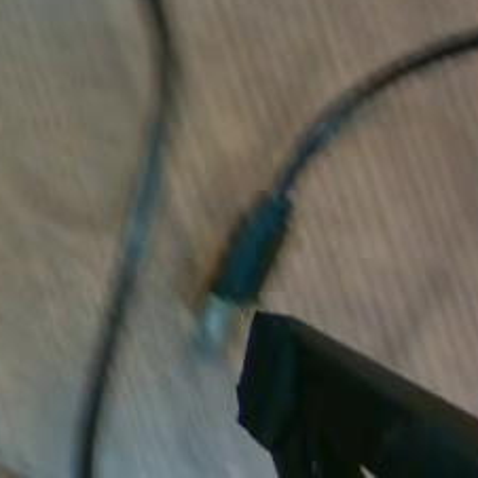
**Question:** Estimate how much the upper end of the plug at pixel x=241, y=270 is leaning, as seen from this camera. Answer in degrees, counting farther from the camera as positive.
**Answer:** -10

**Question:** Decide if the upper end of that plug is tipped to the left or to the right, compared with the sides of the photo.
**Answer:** Right

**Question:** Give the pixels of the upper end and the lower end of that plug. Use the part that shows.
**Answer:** x=282, y=191 and x=200, y=350

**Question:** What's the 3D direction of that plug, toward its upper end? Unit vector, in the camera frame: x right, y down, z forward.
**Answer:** [0.45, -0.88, -0.14]

